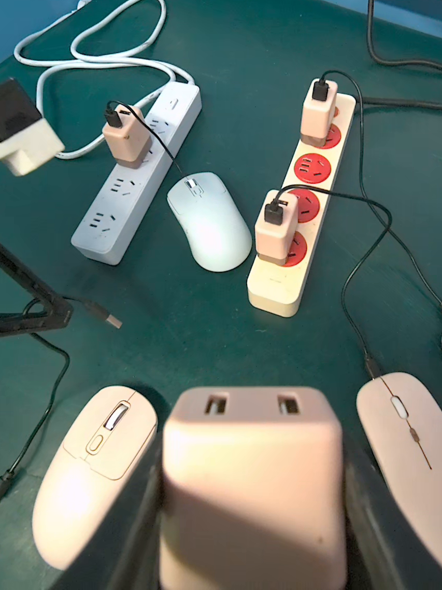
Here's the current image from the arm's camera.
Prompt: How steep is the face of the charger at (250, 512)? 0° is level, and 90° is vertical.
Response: 29 deg

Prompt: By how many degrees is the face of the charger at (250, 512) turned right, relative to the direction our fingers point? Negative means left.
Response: 1

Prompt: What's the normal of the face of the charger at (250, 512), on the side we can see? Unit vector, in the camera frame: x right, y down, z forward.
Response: x=-0.06, y=0.06, z=-1.00

